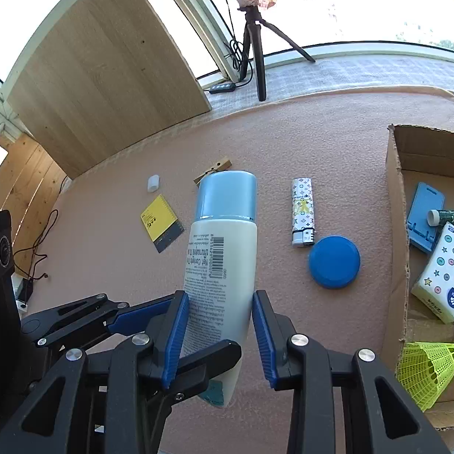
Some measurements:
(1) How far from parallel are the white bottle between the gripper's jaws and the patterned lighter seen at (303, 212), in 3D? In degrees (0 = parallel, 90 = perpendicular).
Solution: 15 degrees
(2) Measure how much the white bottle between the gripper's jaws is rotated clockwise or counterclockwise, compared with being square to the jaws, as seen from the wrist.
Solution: Clockwise by 3 degrees
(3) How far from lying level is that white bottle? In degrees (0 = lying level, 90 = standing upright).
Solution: 15 degrees
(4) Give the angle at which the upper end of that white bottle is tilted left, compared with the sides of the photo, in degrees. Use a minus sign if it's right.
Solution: -3
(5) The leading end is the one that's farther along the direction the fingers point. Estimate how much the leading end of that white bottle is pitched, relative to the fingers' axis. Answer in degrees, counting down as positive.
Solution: -66
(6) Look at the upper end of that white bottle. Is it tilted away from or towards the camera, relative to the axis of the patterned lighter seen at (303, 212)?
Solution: Towards
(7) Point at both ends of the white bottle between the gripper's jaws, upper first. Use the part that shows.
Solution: (225, 170) and (216, 359)
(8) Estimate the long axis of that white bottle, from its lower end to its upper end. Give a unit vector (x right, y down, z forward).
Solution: (0.04, -0.98, 0.21)
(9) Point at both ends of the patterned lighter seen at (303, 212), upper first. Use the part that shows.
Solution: (300, 177) and (304, 246)
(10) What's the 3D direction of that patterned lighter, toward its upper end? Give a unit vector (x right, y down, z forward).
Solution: (0.12, -0.89, 0.44)
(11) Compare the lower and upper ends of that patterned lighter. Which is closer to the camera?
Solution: Lower
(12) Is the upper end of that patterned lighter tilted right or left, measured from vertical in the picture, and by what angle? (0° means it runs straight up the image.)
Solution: Left by 3 degrees
